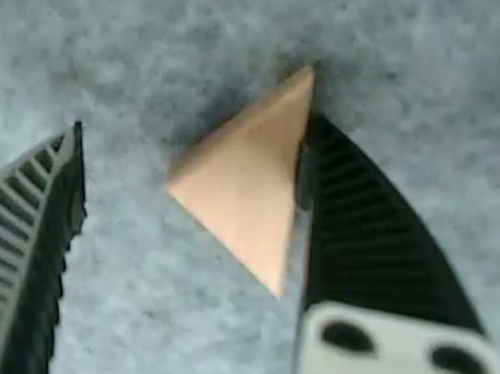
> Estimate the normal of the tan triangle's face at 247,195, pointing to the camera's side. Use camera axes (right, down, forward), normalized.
[0.07, 0.49, -0.87]
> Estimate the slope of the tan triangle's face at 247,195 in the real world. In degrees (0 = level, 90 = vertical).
2 degrees
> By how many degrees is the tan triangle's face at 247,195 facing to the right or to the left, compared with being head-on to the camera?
5 degrees to the right
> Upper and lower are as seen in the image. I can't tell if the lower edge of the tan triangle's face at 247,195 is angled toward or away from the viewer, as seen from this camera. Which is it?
away from the viewer
